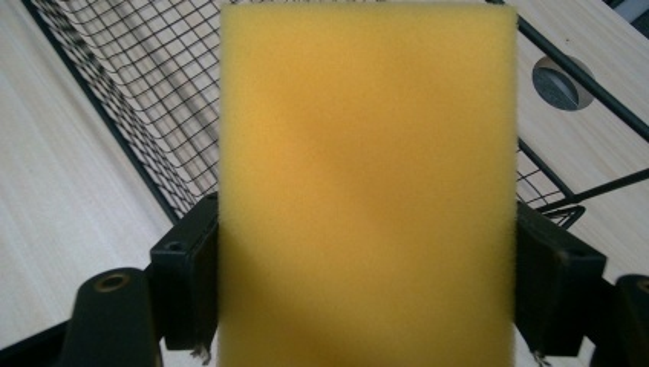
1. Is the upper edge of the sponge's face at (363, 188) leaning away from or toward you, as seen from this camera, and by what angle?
Toward by 5 degrees.
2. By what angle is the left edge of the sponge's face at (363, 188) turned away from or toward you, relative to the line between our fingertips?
Away by 1 degree.
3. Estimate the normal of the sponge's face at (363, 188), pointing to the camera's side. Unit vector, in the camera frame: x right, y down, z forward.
[0.00, 0.07, -1.00]
